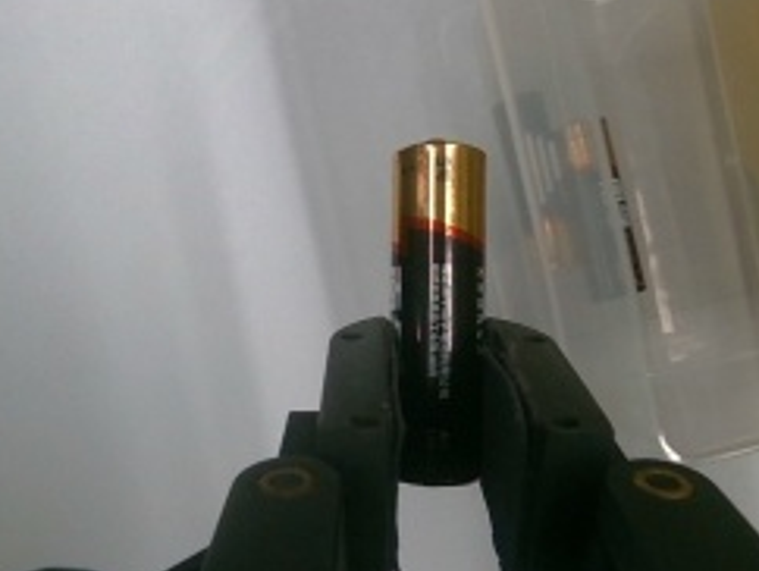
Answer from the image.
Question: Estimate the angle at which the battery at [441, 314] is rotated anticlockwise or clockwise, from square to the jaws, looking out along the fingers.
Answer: 1 degree anticlockwise

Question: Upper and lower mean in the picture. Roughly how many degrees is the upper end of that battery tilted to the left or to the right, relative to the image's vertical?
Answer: 0 degrees

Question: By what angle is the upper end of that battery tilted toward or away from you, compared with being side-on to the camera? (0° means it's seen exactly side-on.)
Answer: 4 degrees toward

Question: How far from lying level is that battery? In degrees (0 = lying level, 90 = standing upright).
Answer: 4 degrees

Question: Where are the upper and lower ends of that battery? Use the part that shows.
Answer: [442, 139] and [440, 485]

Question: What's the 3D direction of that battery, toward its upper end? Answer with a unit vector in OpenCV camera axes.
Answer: [-0.01, -1.00, -0.02]

